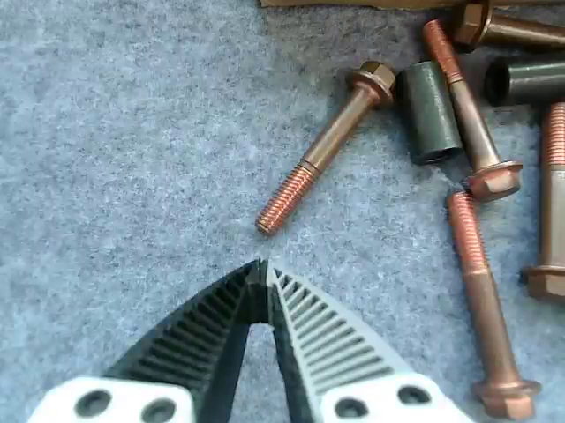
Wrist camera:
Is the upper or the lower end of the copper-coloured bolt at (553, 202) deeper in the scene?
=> Upper
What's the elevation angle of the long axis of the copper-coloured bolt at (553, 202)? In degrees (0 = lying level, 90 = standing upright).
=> 5 degrees
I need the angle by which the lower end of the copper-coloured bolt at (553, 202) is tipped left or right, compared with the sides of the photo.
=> Left by 2 degrees
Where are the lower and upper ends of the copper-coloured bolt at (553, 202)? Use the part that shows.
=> (548, 299) and (556, 103)
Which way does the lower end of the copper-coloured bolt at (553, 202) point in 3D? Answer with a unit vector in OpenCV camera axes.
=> [-0.22, 0.94, -0.27]
